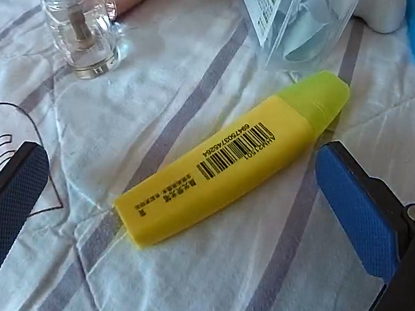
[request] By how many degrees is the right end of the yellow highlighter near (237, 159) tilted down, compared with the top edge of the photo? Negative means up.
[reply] -34
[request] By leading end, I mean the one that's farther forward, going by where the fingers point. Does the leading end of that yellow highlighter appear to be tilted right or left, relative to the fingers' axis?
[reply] right
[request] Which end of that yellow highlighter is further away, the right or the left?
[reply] right
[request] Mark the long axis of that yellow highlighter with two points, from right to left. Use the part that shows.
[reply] (343, 79) and (124, 226)
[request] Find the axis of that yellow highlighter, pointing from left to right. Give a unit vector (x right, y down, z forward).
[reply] x=0.83, y=-0.53, z=0.17
